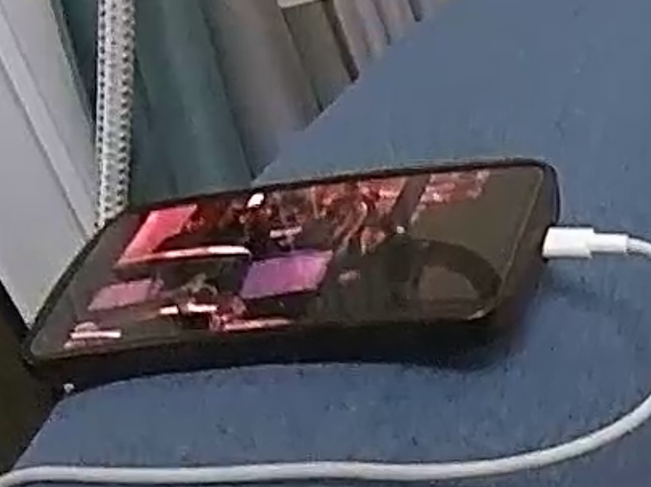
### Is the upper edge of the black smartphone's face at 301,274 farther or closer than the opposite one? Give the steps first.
Normal (right, down, forward): x=-0.29, y=-0.79, z=-0.54
Result: Farther.

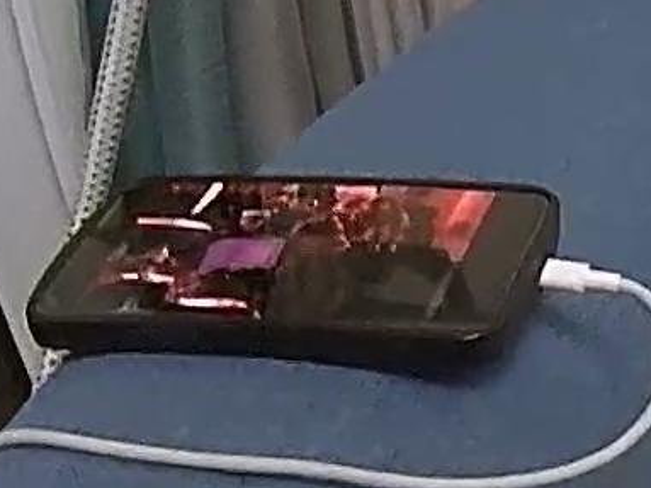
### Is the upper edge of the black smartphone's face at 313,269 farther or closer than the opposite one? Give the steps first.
Normal (right, down, forward): x=-0.16, y=-0.81, z=-0.56
Result: Farther.

